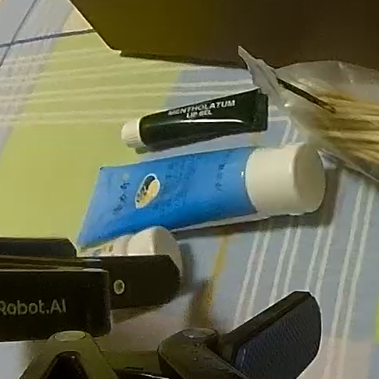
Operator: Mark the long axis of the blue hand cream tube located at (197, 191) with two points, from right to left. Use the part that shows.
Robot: (324, 174) and (71, 208)
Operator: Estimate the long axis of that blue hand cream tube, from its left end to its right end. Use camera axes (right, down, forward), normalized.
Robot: [0.68, -0.09, -0.72]
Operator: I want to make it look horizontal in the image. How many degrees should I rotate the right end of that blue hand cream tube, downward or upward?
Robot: Turn it downward by 8 deg.
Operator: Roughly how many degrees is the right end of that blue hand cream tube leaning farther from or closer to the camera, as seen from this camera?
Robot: Closer to the camera by 49 deg.
